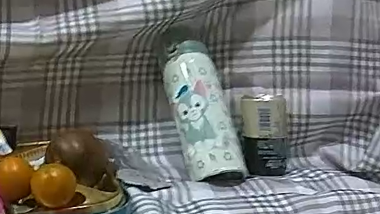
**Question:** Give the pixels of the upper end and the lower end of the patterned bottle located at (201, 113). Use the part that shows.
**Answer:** (181, 42) and (219, 185)

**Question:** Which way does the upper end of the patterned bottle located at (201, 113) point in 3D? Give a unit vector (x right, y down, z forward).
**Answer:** (-0.22, -0.88, 0.43)

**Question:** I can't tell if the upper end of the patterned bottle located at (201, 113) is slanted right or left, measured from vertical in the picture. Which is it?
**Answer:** left

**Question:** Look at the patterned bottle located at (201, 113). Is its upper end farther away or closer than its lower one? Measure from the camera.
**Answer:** farther away

